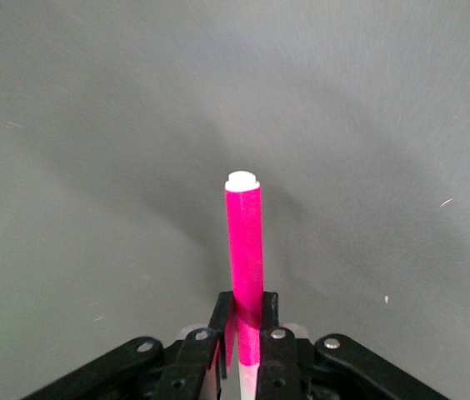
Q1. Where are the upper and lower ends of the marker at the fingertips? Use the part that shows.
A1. x=243, y=171 and x=250, y=399

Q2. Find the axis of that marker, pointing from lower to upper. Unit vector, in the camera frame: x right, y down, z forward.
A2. (-0.04, -0.95, -0.30)

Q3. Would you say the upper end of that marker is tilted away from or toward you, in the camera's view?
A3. toward

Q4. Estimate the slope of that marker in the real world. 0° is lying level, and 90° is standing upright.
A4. 2 deg

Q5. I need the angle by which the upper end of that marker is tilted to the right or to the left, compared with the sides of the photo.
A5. 2 deg left

